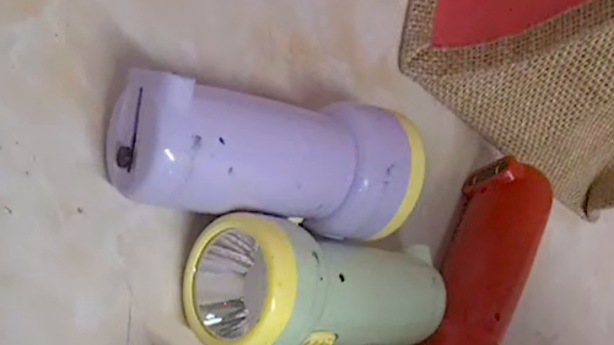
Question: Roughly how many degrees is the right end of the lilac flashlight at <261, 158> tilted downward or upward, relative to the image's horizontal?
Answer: down by 9°

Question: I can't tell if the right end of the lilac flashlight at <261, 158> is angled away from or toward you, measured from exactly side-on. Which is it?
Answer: away

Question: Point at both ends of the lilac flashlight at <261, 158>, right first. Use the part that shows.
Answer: <422, 185> and <106, 132>

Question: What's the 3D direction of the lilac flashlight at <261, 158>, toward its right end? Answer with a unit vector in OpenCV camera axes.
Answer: x=0.71, y=0.13, z=0.69

